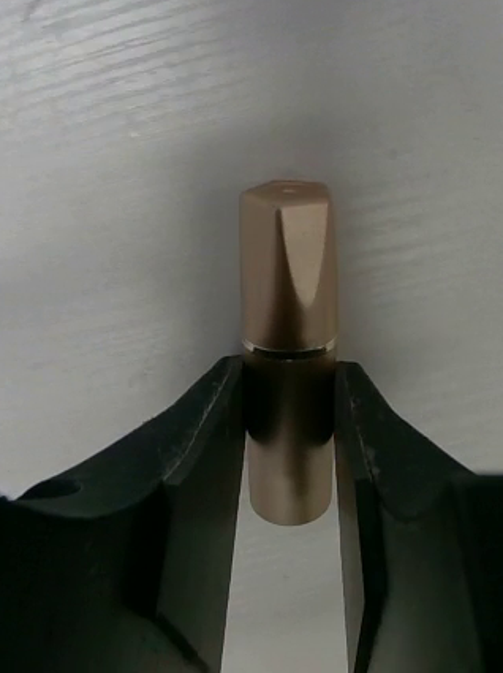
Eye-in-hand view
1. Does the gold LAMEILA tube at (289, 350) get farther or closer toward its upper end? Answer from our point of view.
closer
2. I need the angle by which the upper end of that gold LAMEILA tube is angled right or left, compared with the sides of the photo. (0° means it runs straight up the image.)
0 deg
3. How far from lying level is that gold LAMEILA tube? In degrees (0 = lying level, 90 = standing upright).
3 deg
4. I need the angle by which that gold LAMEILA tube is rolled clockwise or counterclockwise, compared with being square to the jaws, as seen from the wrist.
0 deg
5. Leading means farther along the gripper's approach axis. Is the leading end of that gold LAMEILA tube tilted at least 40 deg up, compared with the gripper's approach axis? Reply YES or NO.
YES
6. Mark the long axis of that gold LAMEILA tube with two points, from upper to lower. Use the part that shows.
(288, 181) and (291, 525)
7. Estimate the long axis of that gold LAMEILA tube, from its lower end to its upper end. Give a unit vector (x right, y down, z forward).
[-0.03, -0.90, -0.43]
